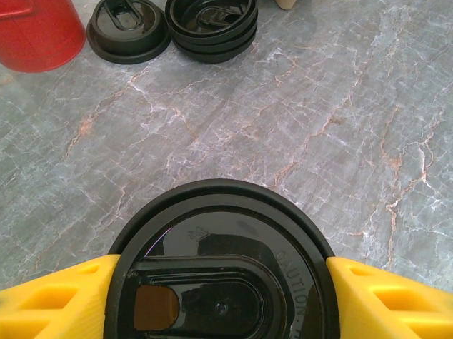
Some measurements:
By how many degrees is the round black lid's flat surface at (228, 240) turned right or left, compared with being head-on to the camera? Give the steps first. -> Normal (right, down, forward): [0.03, -0.32, -0.95]
Result: 2 degrees right.
